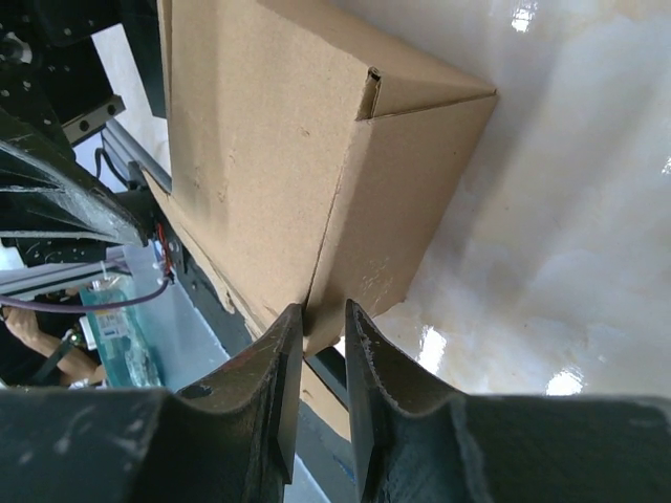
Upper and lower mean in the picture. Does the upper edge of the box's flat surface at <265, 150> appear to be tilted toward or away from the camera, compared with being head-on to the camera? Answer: Toward the camera.
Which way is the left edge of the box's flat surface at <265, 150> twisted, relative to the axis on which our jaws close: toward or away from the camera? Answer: Away from the camera.
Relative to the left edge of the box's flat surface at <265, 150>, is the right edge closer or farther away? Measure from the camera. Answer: Closer.
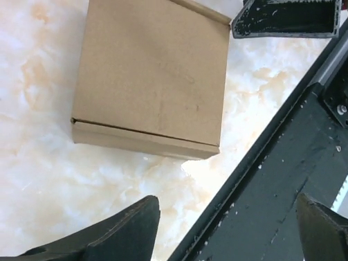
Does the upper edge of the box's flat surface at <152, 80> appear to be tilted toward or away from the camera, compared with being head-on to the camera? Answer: Away from the camera.
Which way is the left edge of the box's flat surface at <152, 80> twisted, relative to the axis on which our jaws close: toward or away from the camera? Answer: Toward the camera.
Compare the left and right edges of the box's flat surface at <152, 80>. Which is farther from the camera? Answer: The right edge.
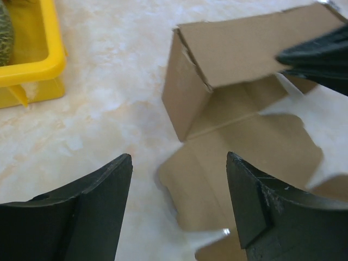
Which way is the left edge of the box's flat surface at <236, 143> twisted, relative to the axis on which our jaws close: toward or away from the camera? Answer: Toward the camera.
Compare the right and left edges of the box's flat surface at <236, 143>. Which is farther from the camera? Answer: The right edge.
